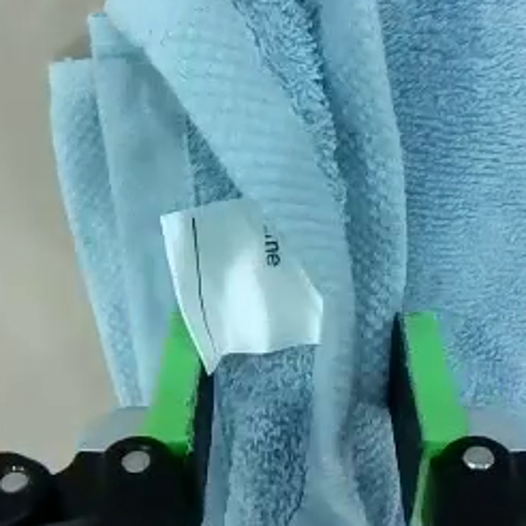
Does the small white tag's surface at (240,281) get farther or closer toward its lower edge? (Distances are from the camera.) Farther.
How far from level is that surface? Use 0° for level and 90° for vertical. 16°.
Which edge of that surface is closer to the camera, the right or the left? Right.
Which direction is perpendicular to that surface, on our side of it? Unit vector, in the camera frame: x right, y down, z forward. [-0.19, 0.20, -0.96]
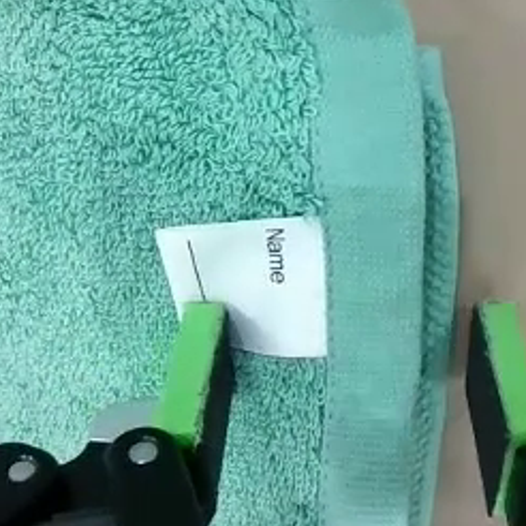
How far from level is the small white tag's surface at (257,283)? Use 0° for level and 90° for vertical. 2°.
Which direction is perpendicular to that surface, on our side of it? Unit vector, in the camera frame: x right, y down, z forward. [-0.17, 0.41, -0.90]
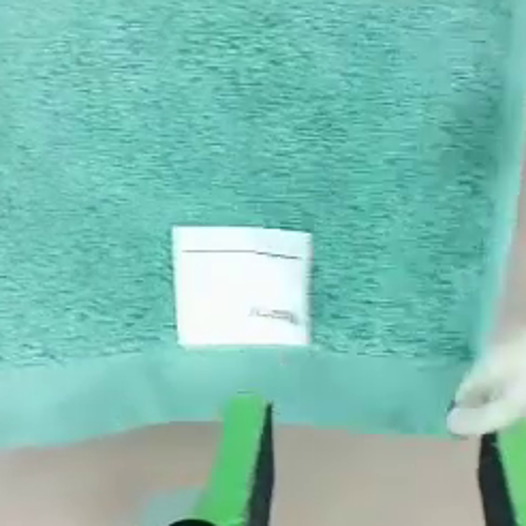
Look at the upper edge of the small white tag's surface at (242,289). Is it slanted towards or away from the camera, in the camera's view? Towards.
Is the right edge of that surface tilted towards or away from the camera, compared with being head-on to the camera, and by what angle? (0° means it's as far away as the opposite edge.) 3° towards.
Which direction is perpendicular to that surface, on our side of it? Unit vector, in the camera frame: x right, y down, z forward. [-0.02, 0.30, -0.96]
